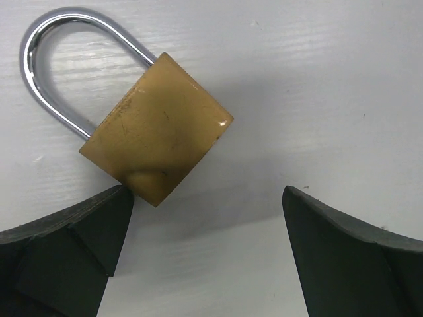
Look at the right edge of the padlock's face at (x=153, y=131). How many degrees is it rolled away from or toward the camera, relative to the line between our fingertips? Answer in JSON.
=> {"direction": "away", "degrees": 11}
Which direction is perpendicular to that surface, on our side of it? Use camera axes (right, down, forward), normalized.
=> x=0.16, y=0.24, z=-0.96
